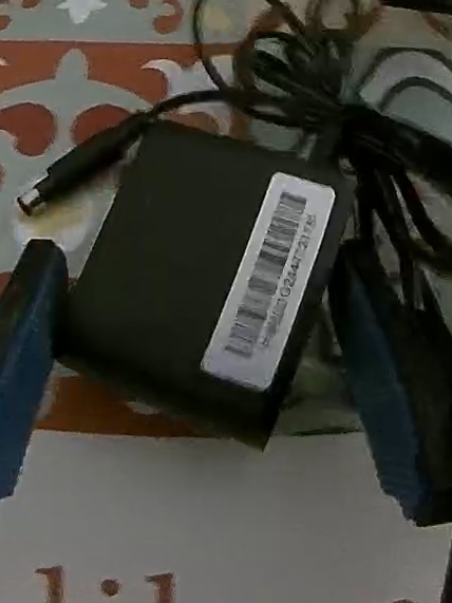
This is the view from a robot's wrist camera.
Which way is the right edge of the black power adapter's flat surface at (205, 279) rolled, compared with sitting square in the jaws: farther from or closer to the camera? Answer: closer
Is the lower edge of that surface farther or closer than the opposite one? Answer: closer
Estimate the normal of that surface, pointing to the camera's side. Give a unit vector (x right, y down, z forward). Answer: x=-0.09, y=-0.24, z=-0.97
